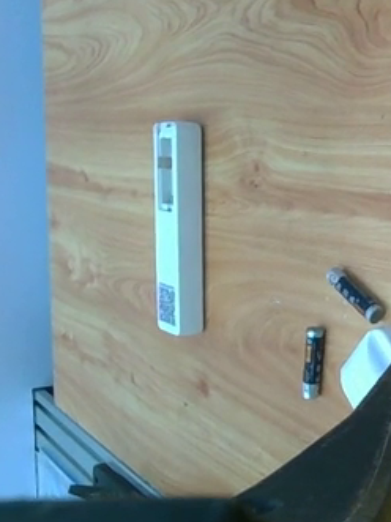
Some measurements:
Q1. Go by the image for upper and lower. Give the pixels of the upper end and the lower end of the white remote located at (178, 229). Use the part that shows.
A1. (176, 121) and (181, 335)

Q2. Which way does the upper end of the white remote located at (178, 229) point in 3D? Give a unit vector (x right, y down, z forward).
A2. [-0.01, -1.00, -0.09]

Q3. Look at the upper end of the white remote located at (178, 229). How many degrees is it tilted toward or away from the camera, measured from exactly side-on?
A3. toward by 3 degrees

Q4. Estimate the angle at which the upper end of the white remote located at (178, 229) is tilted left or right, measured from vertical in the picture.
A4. left by 1 degree

